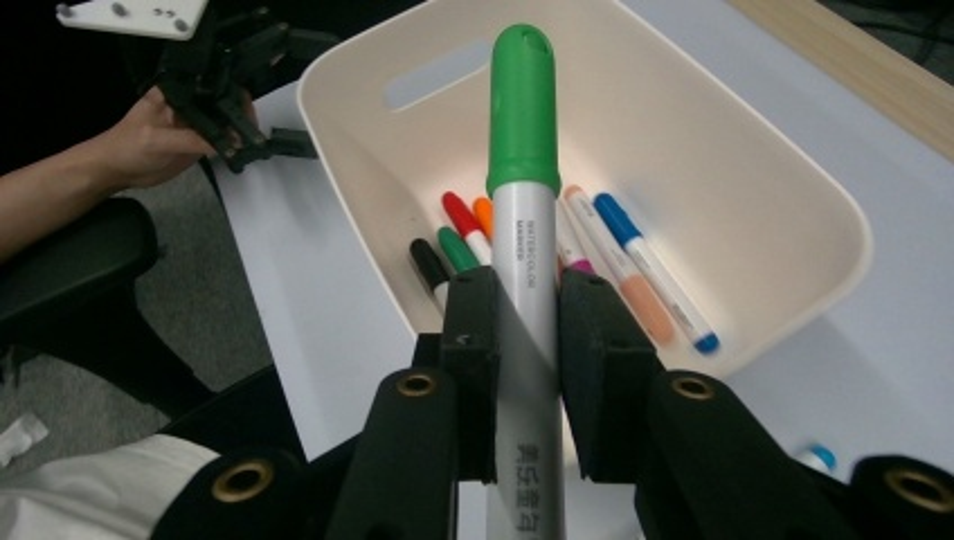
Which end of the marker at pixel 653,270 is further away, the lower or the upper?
The upper end
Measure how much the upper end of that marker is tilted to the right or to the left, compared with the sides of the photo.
37° to the left
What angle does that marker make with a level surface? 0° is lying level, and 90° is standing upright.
1°
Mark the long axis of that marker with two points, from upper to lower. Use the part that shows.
597,195 and 713,351
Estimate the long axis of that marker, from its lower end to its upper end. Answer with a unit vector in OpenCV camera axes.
(-0.43, -0.79, 0.45)
